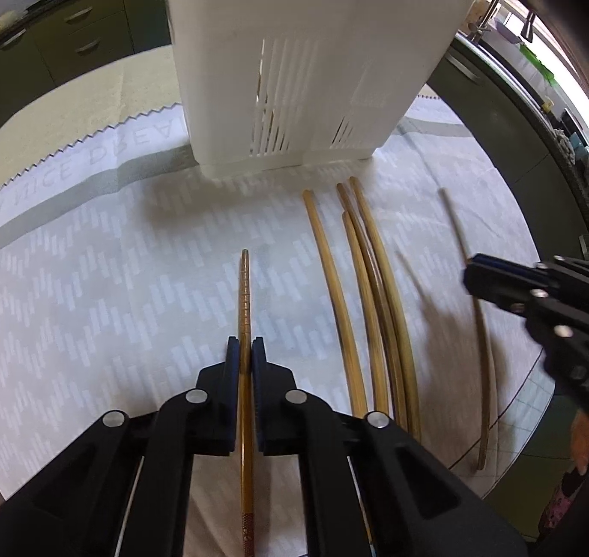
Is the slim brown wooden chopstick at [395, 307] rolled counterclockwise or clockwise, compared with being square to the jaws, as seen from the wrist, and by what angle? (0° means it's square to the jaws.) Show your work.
Ends: upper [350, 177]; lower [415, 442]
Axis, lower to upper (right, down, forward): [-0.23, -0.95, 0.22]
Fingers: [-0.19, -0.25, 0.95]
Result: 13° counterclockwise.
